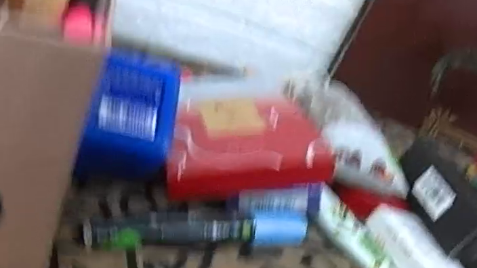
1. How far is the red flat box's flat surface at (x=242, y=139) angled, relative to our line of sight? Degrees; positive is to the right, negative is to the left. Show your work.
Normal (right, down, forward): x=0.03, y=-0.87, z=-0.48
Result: 4
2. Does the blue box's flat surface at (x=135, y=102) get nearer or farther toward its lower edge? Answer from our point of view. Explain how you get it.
Normal (right, down, forward): x=0.44, y=-0.39, z=-0.81
Result: Nearer.
